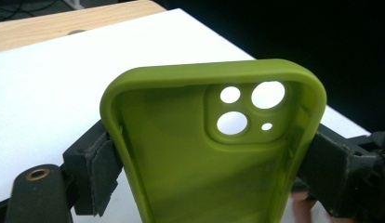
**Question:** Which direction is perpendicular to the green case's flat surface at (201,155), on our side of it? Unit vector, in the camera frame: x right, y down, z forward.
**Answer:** [0.04, 0.50, -0.86]

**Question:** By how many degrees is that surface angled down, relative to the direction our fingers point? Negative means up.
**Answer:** 12

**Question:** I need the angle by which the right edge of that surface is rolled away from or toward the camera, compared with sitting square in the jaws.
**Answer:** Away by 1 degree

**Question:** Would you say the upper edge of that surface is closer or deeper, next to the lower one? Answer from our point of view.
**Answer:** Closer

